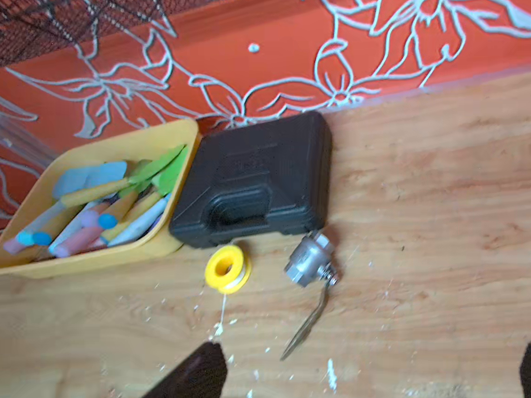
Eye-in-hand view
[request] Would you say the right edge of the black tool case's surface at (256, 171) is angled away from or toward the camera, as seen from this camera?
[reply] toward the camera
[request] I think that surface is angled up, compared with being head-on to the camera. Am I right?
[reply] yes
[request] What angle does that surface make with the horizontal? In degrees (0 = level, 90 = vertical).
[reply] 0°
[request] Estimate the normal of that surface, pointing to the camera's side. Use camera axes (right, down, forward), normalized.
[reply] [-0.50, -0.53, -0.69]
